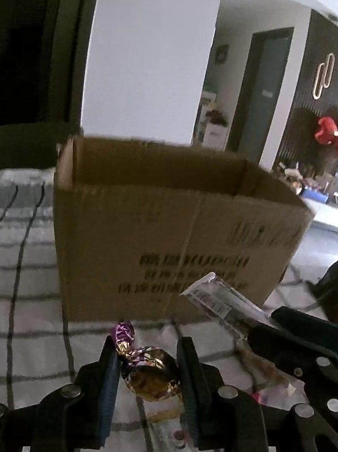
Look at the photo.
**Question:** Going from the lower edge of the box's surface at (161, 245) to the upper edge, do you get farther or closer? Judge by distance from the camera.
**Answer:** closer

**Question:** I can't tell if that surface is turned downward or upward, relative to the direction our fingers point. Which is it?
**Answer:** down

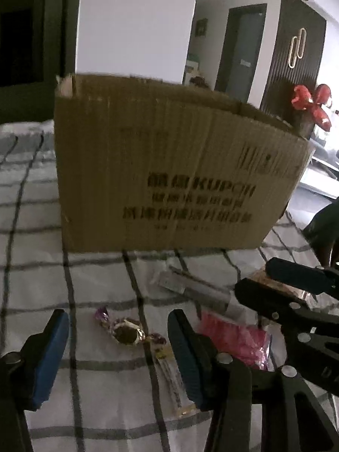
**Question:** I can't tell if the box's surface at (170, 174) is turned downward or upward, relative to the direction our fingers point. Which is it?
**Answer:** down

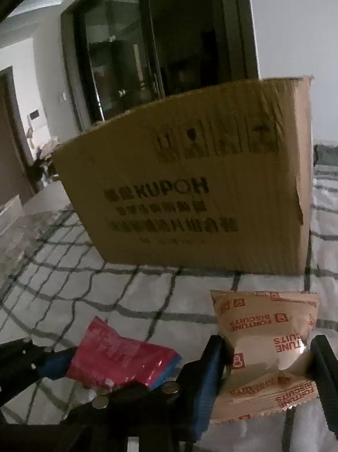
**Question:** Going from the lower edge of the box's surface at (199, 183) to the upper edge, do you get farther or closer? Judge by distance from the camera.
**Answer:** closer

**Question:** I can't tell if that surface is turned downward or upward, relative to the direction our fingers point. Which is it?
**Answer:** down

